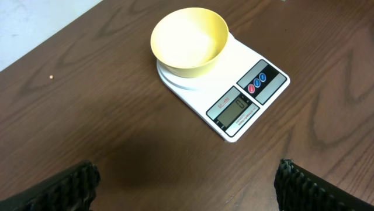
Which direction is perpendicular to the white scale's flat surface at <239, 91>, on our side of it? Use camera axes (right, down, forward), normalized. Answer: (-0.05, -0.37, -0.93)
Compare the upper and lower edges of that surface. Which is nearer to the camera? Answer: the lower edge
